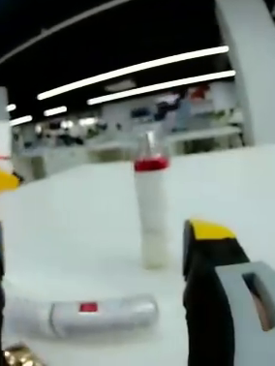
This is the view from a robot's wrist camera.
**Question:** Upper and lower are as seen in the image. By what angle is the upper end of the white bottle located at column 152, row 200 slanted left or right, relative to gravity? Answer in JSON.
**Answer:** {"direction": "right", "degrees": 1}

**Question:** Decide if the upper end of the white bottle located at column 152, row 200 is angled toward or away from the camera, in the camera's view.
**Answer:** toward

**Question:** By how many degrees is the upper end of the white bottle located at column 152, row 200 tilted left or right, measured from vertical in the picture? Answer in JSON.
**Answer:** {"direction": "left", "degrees": 4}

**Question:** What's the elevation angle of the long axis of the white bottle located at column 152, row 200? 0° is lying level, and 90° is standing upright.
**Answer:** 86 degrees

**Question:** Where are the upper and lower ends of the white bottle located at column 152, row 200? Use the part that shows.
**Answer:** column 146, row 132 and column 154, row 268

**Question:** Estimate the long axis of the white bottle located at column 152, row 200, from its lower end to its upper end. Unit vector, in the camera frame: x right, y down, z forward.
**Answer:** x=-0.10, y=-0.98, z=-0.19

